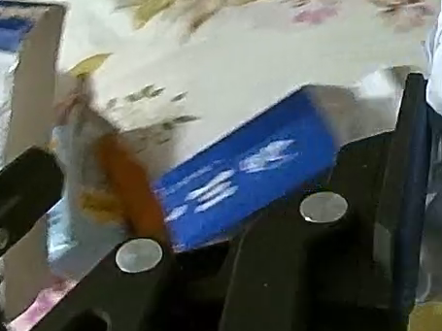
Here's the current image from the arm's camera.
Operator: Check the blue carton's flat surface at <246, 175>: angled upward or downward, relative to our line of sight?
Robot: Upward
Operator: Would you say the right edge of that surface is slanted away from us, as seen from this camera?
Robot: No
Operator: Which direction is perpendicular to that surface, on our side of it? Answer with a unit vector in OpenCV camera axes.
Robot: [-0.52, -0.48, -0.71]
